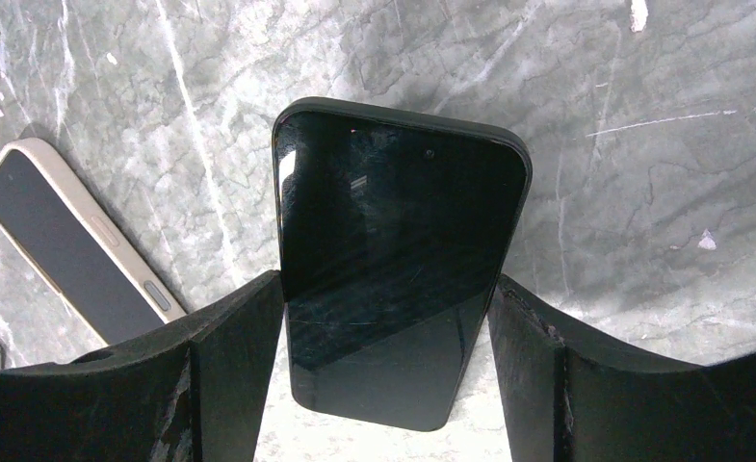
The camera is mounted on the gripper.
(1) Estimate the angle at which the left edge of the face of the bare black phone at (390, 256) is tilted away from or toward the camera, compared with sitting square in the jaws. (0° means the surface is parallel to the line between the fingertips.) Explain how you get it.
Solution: Normal (right, down, forward): [-0.18, 0.58, -0.80]
Line between the fingertips: [1.00, 0.00, -0.07]
Result: away by 7 degrees
